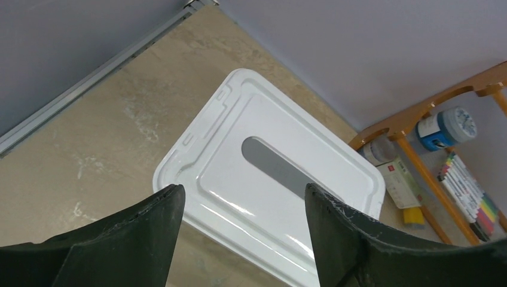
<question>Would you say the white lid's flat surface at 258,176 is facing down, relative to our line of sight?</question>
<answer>Nope</answer>
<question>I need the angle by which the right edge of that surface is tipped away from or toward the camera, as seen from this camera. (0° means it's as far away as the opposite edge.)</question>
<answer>29 deg away</answer>
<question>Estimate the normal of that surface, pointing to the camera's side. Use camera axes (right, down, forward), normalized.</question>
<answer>x=0.45, y=-0.36, z=-0.82</answer>
